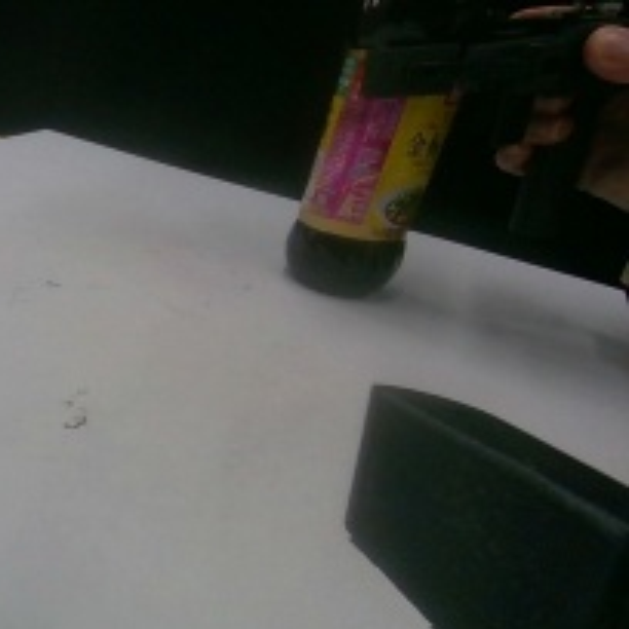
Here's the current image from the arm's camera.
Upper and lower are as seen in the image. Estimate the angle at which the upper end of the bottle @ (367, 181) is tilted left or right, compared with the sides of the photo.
right by 19°
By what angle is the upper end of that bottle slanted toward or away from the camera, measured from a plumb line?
away by 4°
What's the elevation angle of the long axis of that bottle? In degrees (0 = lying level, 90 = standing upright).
85°
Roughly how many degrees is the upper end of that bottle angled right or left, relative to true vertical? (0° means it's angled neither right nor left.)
left by 4°
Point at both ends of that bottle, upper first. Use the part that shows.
(412, 54) and (328, 293)
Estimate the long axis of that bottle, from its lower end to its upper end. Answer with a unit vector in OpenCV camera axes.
[0.27, -0.92, -0.29]
